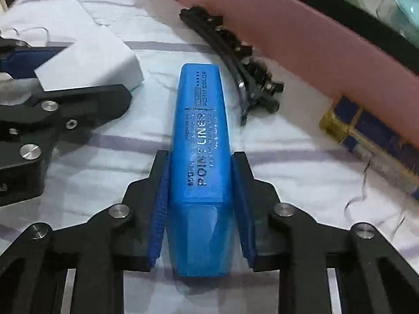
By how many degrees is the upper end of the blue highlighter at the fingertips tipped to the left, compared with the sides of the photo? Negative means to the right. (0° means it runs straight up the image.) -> -1
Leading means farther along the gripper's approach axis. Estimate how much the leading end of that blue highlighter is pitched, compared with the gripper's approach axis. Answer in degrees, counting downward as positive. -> -38
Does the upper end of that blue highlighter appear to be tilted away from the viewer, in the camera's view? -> yes
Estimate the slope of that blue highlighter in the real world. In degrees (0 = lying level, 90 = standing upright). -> 0°
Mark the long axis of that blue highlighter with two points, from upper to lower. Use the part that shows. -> column 201, row 63 and column 199, row 278
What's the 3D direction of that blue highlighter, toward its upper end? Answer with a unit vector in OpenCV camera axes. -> (-0.01, -0.92, 0.40)
